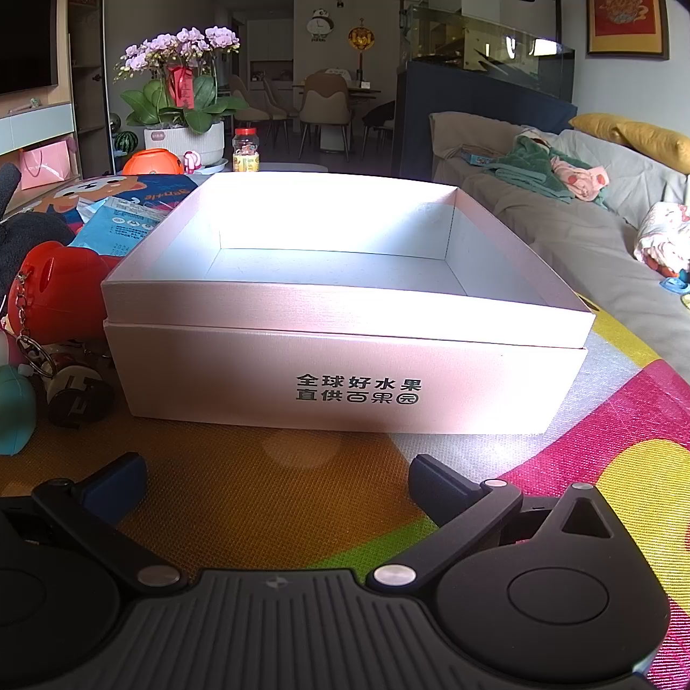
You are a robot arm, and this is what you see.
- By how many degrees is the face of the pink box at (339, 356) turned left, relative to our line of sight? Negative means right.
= -3
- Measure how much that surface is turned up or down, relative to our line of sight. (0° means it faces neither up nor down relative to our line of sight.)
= down by 36°
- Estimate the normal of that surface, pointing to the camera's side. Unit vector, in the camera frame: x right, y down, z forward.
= (0.05, 0.56, -0.83)
